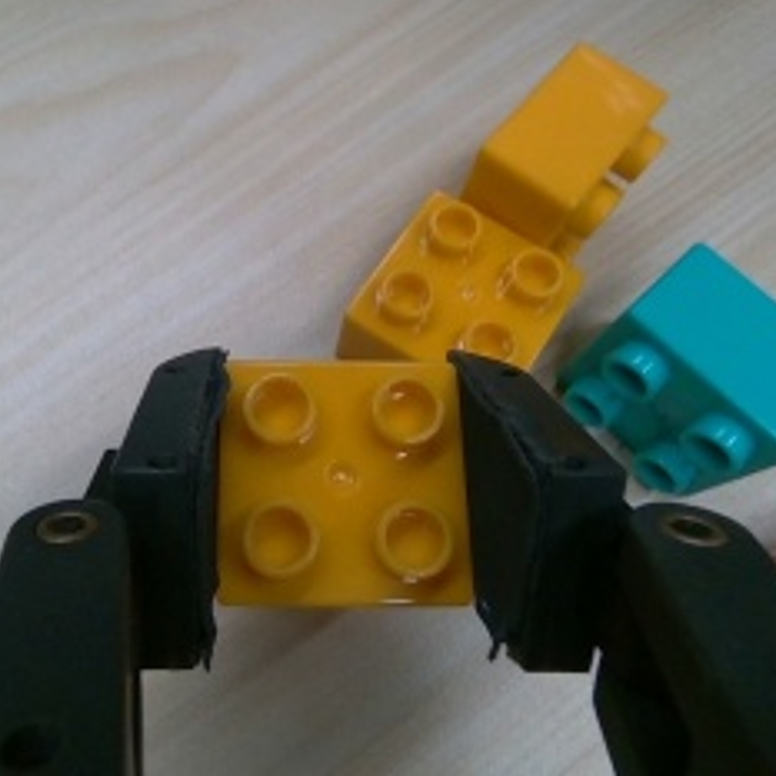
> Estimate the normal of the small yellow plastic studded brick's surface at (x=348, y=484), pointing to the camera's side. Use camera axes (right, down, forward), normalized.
[0.14, -0.23, -0.96]
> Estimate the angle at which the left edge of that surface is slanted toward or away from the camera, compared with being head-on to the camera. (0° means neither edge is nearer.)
toward by 5°
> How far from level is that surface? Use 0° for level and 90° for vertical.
6°
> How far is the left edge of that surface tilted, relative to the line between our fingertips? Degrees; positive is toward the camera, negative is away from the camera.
0
